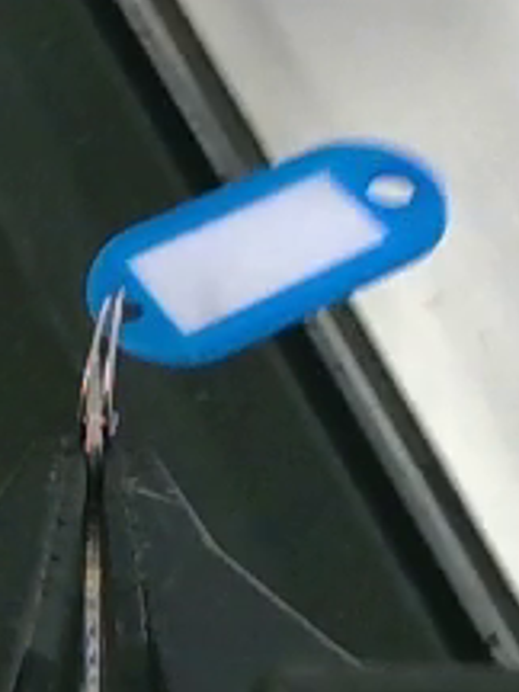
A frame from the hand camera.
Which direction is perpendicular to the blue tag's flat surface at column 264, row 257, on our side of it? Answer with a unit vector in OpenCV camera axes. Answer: x=0.08, y=-0.50, z=-0.86
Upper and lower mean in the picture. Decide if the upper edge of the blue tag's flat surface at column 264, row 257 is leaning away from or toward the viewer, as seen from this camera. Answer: Away
